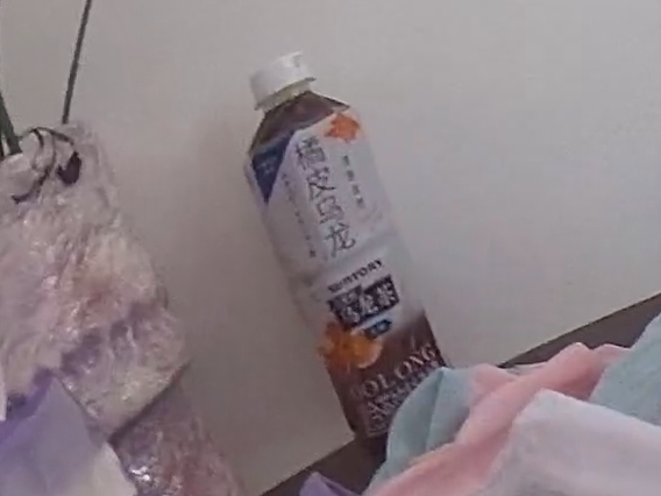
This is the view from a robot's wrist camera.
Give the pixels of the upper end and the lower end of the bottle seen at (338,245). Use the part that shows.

(280,58) and (412,431)

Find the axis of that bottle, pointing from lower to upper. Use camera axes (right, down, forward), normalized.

[-0.40, -0.92, -0.06]

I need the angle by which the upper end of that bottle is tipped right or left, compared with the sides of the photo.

20° left

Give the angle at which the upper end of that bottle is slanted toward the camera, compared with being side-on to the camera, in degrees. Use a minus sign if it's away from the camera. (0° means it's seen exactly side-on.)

3

